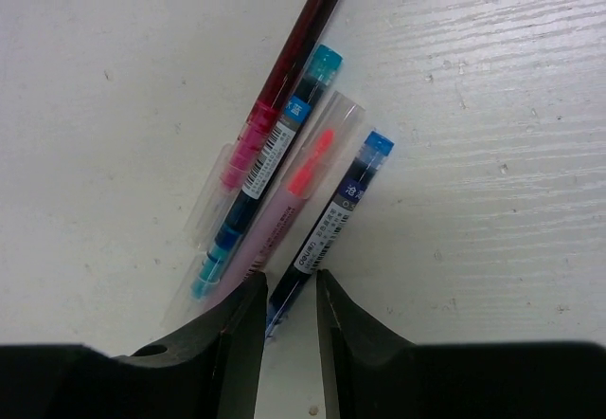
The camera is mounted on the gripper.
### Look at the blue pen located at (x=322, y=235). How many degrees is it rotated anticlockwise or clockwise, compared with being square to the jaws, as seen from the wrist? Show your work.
Ends: upper (x=384, y=137); lower (x=261, y=333)
Axis, lower to upper (right, down, forward): (0.49, -0.82, -0.28)
Fingers: (0.00, -0.73, 0.68)
Result: Clockwise by 33°

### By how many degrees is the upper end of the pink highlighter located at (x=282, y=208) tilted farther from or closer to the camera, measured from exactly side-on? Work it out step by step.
Ends: upper (x=352, y=101); lower (x=213, y=313)
Axis, lower to upper (right, down, forward): (0.54, -0.79, -0.29)
Result: Closer to the camera by 21°

